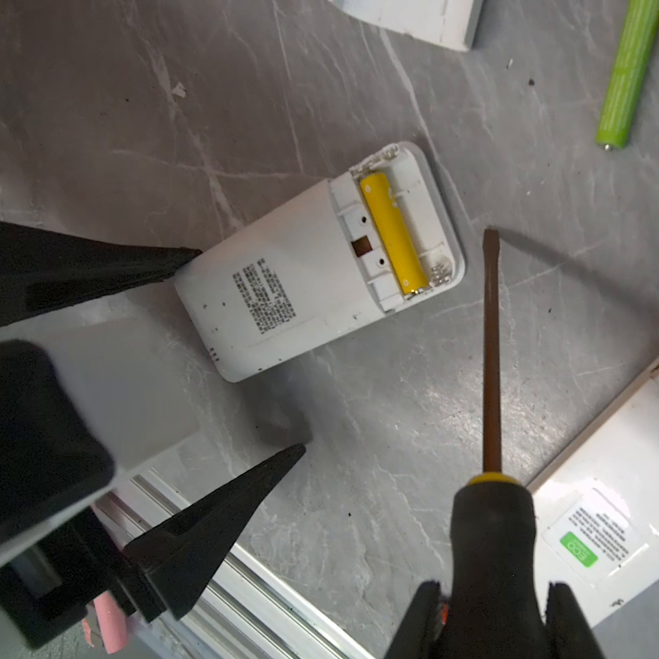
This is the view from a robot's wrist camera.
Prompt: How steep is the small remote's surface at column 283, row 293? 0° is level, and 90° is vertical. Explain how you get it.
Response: Normal (right, down, forward): (-0.57, 0.20, -0.79)
Up: (-0.61, 0.18, -0.77)
Result: 3°

